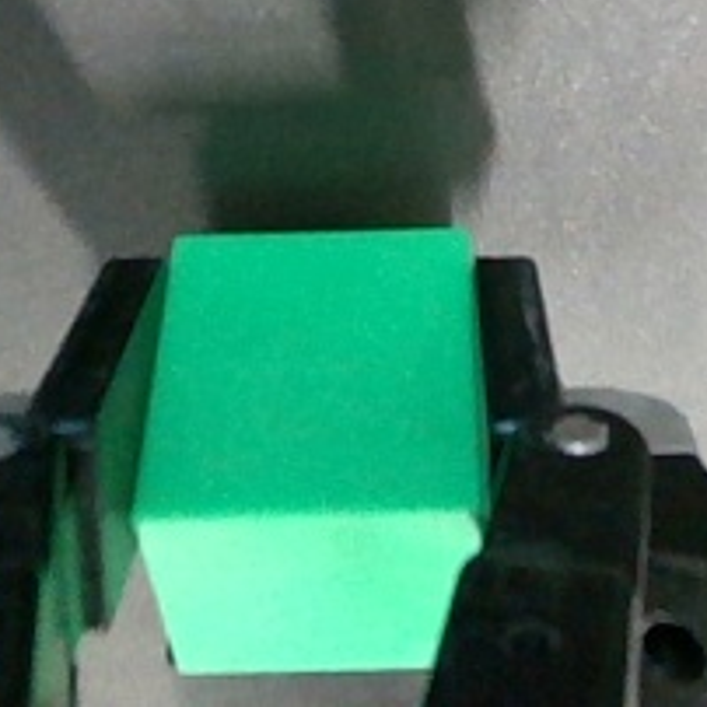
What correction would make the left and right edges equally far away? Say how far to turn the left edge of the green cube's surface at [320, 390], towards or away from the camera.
turn it 2° towards the camera

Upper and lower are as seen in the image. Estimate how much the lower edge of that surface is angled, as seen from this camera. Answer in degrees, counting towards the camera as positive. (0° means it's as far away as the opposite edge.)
29

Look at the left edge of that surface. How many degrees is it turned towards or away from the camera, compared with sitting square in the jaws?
2° towards

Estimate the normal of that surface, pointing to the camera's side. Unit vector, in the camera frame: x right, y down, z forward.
(-0.02, -0.51, -0.86)

